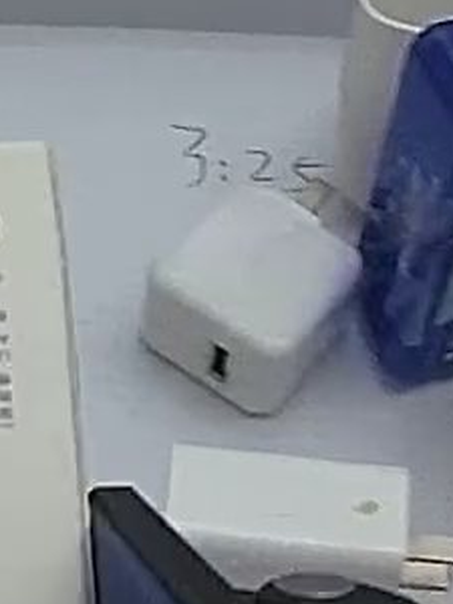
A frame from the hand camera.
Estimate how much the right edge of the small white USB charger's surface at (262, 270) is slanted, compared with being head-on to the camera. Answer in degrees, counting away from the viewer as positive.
5
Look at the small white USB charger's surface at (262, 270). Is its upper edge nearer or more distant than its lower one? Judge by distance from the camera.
More distant
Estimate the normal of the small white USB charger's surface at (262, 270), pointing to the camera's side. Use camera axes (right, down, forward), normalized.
[0.06, -0.60, -0.80]
